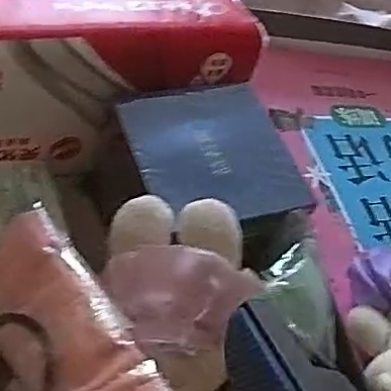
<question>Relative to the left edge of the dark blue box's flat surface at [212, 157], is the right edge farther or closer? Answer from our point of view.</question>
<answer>Farther.</answer>
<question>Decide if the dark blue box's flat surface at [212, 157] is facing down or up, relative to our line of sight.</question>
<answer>Up.</answer>
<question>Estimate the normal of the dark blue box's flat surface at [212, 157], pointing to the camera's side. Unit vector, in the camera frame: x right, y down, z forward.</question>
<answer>[0.29, -0.59, -0.76]</answer>
